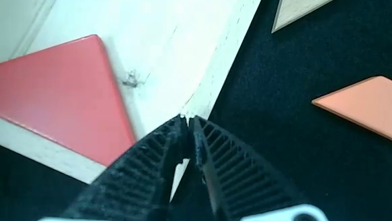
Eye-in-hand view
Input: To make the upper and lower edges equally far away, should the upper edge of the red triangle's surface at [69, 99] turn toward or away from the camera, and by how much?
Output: 0°.
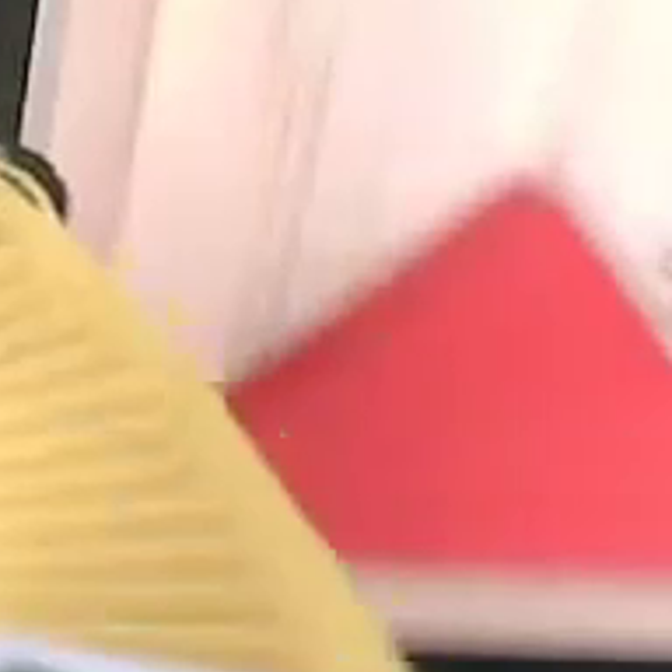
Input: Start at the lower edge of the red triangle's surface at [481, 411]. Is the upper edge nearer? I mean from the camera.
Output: Yes.
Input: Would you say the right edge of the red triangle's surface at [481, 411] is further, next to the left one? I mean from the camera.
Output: Yes.
